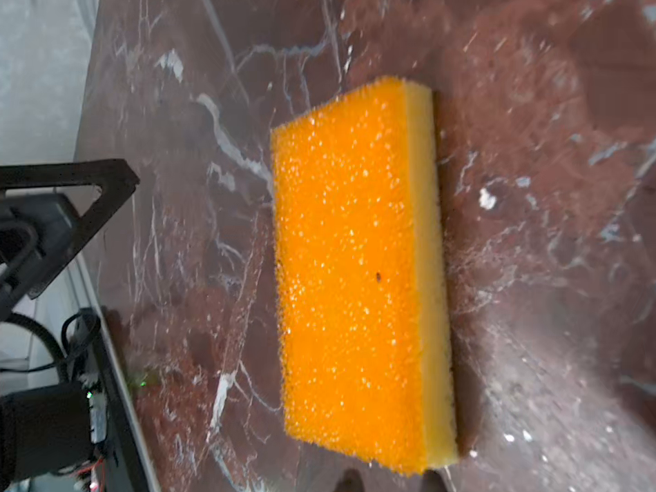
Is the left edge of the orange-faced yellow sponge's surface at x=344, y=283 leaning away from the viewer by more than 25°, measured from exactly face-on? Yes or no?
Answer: yes
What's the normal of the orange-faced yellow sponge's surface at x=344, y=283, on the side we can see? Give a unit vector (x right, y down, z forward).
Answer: x=-0.78, y=0.00, z=-0.62
